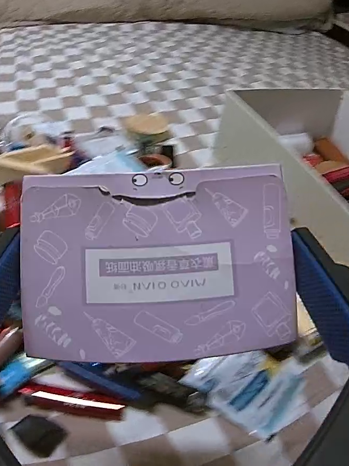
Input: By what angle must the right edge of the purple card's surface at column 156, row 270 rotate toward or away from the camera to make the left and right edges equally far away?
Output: Turn it 1 degree toward the camera
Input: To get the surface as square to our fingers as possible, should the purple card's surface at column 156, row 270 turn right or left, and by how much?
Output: 0 degrees
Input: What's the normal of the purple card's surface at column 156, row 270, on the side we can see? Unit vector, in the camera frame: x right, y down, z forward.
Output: x=0.07, y=-0.11, z=-0.99
